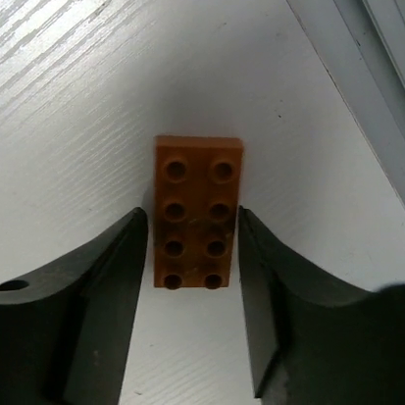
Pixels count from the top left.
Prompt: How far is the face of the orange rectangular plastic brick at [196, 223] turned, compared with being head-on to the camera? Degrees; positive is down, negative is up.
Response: 32

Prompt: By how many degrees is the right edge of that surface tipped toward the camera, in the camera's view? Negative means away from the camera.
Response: -3

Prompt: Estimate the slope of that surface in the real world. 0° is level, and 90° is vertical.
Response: 2 degrees

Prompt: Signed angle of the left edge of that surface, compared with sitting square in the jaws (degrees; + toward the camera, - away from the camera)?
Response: 4

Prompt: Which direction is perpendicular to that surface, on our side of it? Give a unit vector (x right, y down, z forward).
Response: x=0.05, y=0.48, z=-0.88

